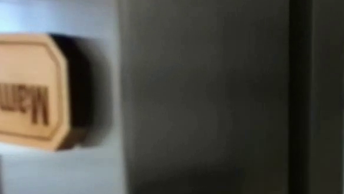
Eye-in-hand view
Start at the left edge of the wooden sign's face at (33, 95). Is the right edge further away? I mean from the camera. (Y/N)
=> N
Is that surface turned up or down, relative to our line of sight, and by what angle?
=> 4° down
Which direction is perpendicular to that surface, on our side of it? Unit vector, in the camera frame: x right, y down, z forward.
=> [-0.75, 0.02, -0.66]
